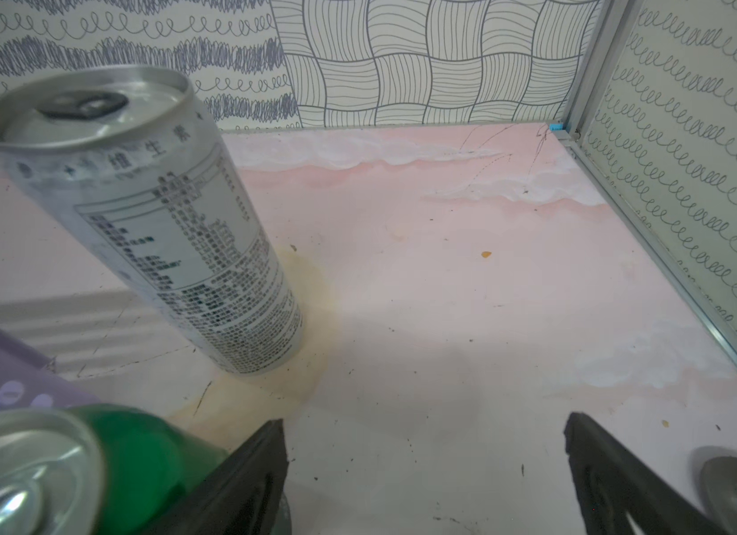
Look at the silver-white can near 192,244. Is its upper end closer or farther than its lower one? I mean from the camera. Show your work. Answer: Ends: upper 70,72; lower 278,365
Axis, lower to upper (right, down, forward): x=-0.11, y=-0.66, z=-0.75
Result: closer
